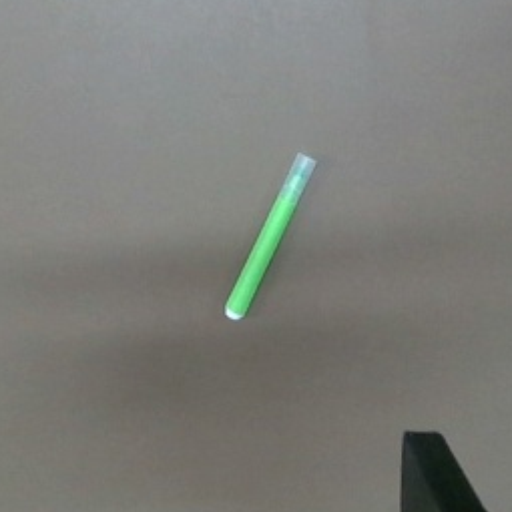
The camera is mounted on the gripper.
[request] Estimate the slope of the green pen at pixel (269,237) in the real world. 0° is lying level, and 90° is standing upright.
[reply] 1°
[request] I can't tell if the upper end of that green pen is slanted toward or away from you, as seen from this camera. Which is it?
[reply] Toward
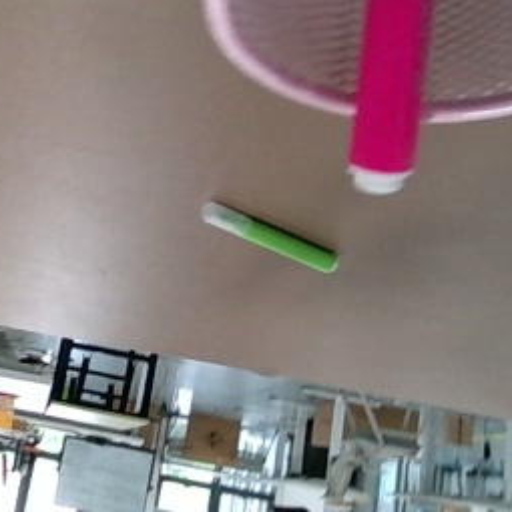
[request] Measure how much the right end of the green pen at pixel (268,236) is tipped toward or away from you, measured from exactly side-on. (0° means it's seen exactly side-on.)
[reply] 37° away
